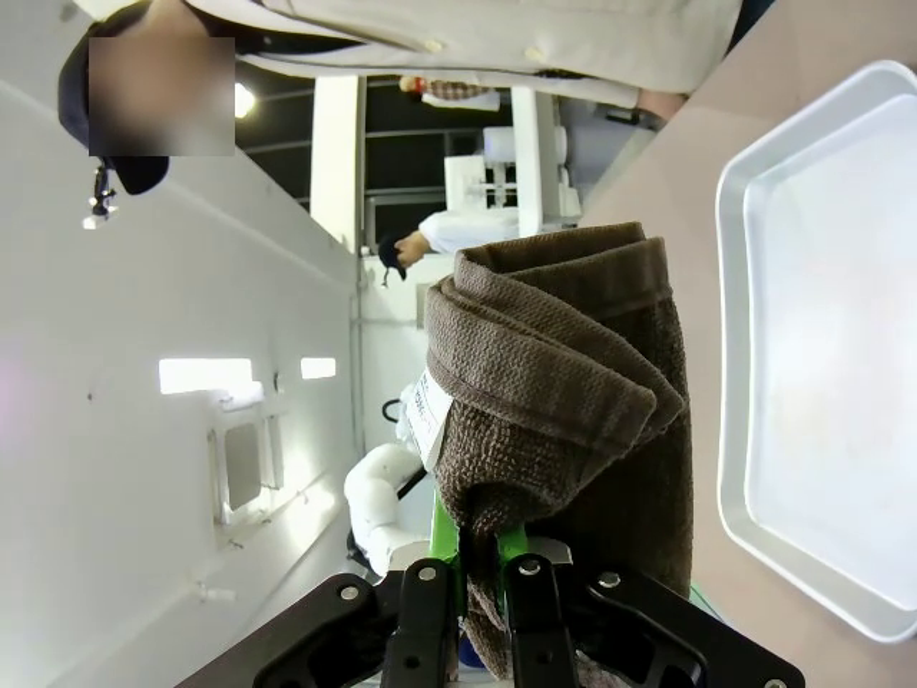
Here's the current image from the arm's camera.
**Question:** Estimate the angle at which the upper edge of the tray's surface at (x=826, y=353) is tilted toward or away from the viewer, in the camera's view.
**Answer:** toward by 2°

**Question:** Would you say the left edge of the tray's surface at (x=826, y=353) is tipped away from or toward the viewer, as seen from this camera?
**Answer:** away

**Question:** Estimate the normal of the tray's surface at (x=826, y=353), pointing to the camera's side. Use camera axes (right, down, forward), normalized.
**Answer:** [-1.00, 0.02, 0.00]

